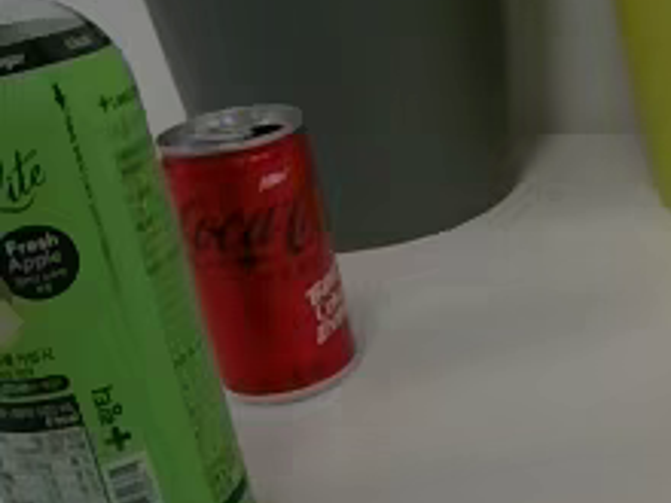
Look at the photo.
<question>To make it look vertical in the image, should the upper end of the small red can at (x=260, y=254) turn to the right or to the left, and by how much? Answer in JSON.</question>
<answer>{"turn": "right", "degrees": 15}</answer>
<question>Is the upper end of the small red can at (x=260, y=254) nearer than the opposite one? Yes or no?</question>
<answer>Yes</answer>
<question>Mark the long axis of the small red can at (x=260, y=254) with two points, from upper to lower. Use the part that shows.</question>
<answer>(x=222, y=110) and (x=298, y=396)</answer>
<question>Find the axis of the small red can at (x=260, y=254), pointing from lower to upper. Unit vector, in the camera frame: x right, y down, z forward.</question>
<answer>(-0.21, -0.92, -0.34)</answer>
